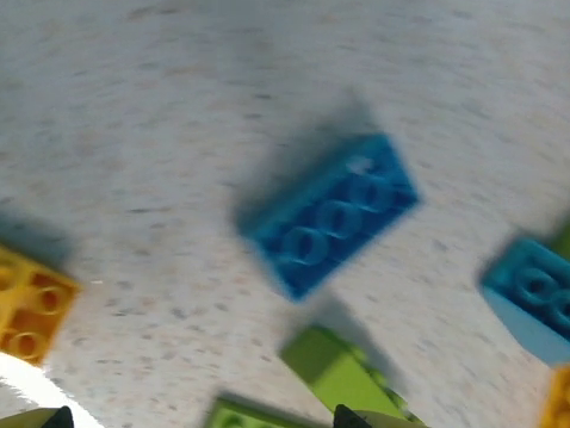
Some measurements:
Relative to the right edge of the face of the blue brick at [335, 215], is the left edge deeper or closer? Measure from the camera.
closer
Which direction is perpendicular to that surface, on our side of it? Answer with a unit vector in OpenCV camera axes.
x=0.42, y=0.11, z=-0.90
